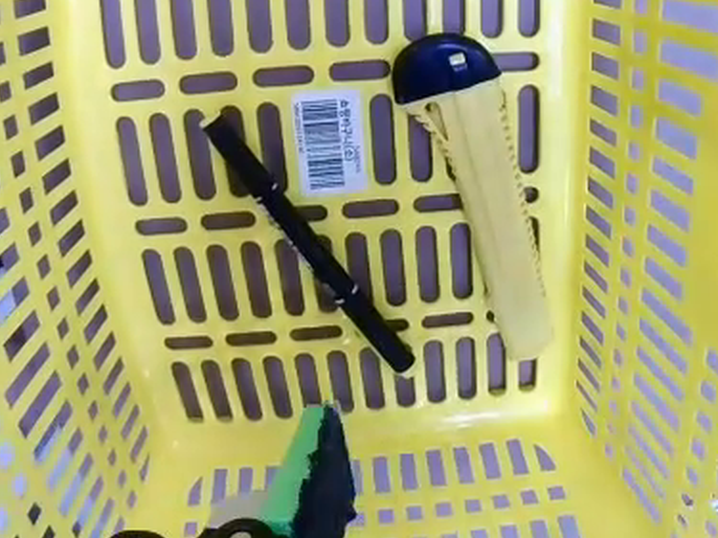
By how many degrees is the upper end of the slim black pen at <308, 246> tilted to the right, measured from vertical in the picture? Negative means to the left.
-38

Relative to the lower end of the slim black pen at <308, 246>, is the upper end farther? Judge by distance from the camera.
No.

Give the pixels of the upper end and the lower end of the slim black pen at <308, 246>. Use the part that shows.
<212, 119> and <409, 368>

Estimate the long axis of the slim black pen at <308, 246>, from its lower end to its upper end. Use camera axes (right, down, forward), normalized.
[-0.58, -0.73, -0.37]

